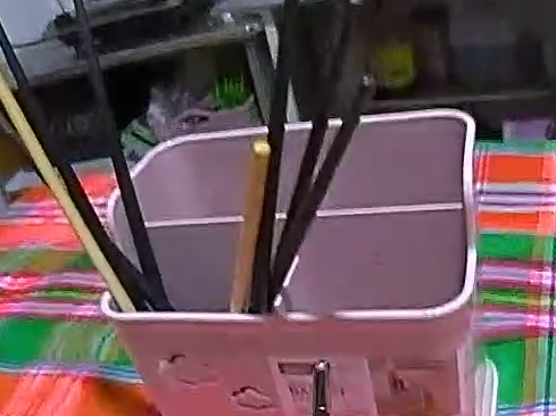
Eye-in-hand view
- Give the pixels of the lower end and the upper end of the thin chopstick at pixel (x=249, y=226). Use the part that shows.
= (x=236, y=312) and (x=263, y=139)
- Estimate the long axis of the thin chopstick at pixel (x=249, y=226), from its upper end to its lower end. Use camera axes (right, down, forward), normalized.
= x=-0.14, y=0.71, z=0.69
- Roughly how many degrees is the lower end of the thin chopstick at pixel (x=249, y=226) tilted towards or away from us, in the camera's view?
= away by 46°
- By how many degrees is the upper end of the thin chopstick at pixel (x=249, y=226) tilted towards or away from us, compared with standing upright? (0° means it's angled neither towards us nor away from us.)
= towards by 21°
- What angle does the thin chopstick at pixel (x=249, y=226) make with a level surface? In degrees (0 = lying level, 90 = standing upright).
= 62°
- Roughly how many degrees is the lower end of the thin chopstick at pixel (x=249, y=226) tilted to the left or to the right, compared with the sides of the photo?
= left by 9°
